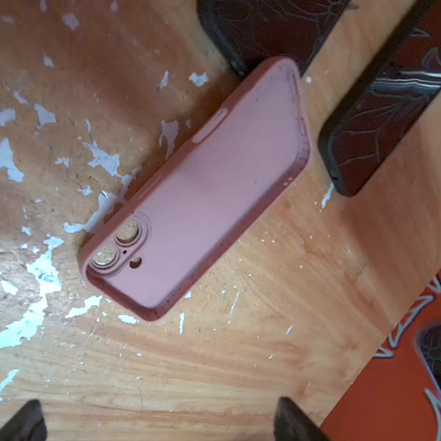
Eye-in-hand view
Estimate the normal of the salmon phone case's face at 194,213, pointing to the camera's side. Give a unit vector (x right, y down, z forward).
(0.62, 0.34, -0.70)

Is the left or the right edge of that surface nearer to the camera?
The left edge.

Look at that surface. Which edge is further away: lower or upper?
The lower edge.

